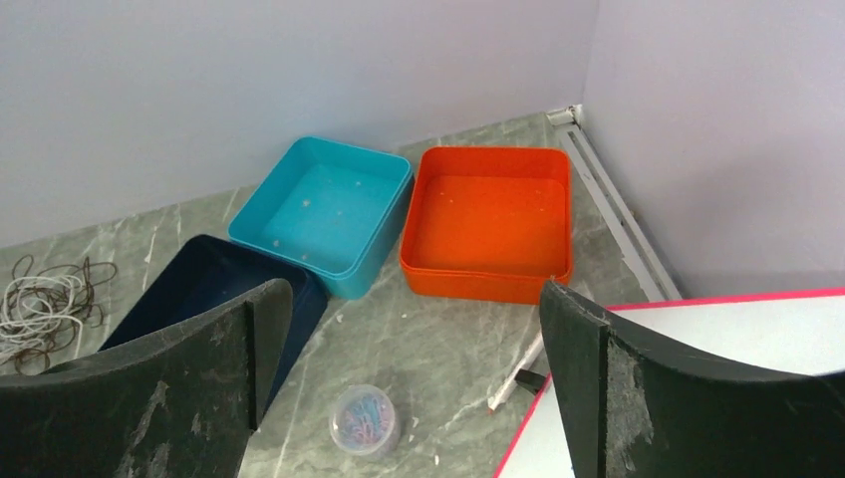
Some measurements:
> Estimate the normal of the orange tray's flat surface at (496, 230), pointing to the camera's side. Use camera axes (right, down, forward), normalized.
[-0.14, -0.54, -0.83]
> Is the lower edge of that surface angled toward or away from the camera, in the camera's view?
toward
